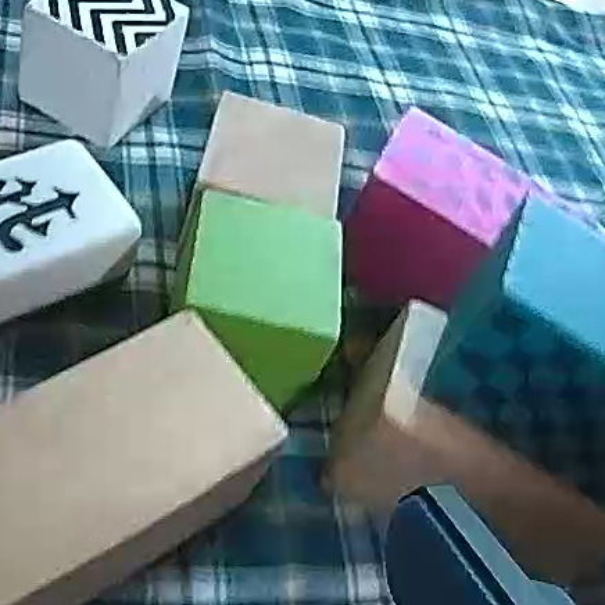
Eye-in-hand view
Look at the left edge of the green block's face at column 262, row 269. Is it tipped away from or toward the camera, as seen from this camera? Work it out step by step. Normal (right, down, forward): [0.32, -0.58, -0.75]
Result: Toward the camera
